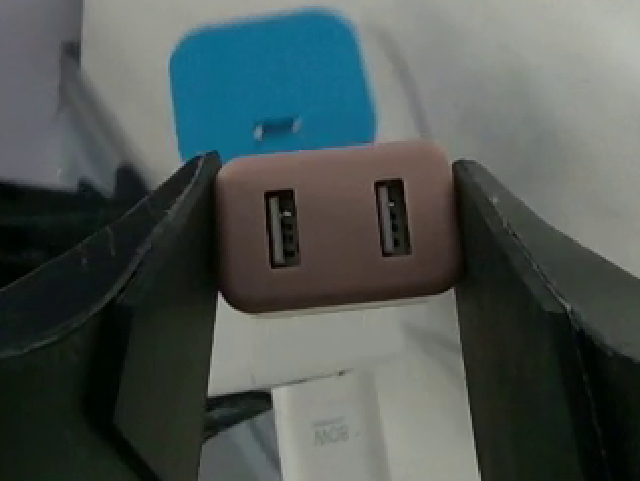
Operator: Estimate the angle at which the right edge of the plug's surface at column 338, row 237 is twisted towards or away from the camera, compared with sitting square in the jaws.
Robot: 2° away
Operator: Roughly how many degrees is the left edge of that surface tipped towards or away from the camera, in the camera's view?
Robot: 1° towards
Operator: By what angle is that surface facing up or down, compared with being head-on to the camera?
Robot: 3° up
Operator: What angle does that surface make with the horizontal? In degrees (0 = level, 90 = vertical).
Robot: 60°
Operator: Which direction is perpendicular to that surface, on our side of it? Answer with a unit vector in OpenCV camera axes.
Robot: x=0.00, y=-0.05, z=-1.00
